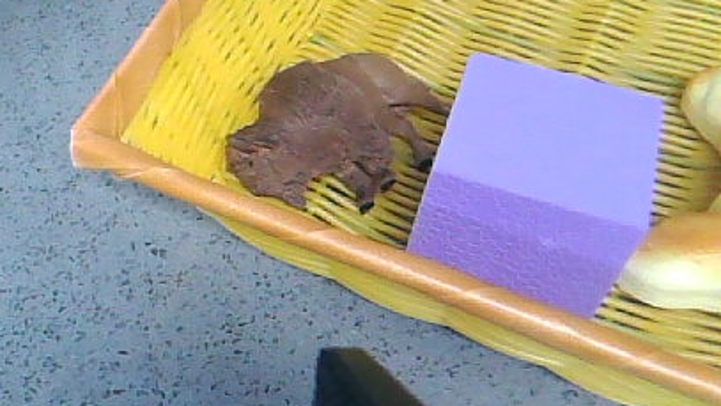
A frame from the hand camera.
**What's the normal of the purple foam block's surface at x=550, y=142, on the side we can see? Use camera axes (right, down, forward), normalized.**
[0.15, -0.63, -0.76]

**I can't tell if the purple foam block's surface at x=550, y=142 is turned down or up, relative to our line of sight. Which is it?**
up

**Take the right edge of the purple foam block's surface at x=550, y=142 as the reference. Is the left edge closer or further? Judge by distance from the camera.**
closer

